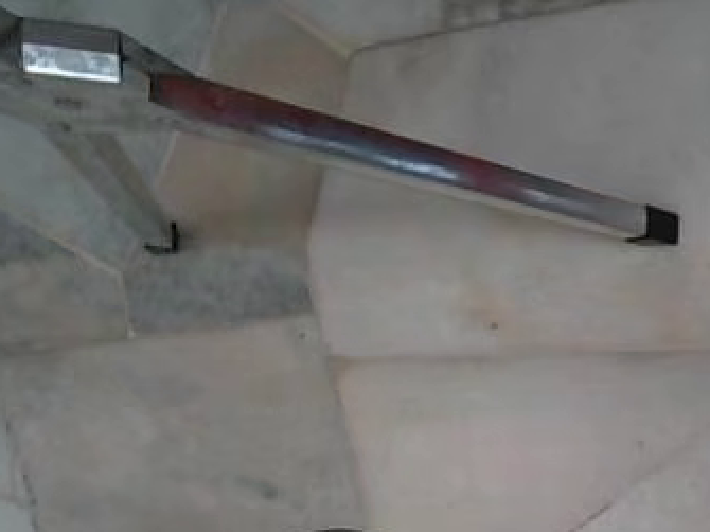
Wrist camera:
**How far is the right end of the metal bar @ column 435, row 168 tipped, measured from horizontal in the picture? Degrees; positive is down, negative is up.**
15

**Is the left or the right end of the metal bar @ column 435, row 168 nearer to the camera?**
left

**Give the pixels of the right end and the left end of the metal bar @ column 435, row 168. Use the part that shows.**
column 678, row 234 and column 150, row 91

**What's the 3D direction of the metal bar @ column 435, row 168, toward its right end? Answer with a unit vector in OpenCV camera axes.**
(0.87, 0.11, 0.48)

